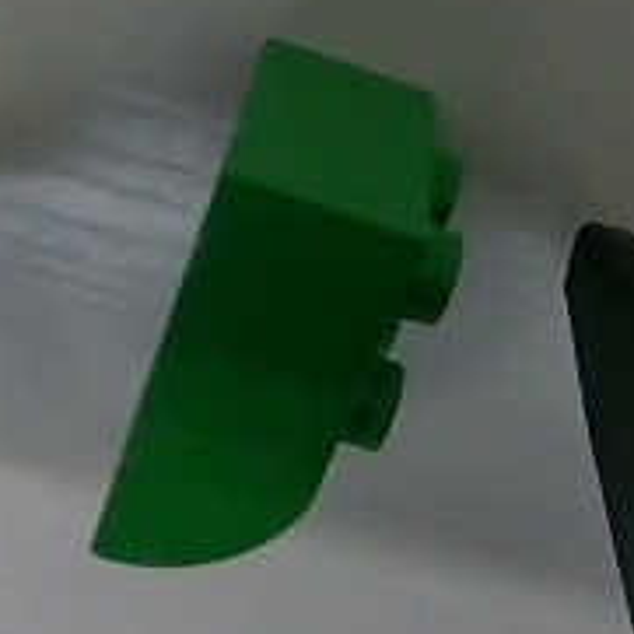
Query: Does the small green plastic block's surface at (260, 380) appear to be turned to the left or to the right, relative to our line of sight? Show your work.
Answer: Normal (right, down, forward): (-0.11, 0.56, -0.82)
Result: to the left
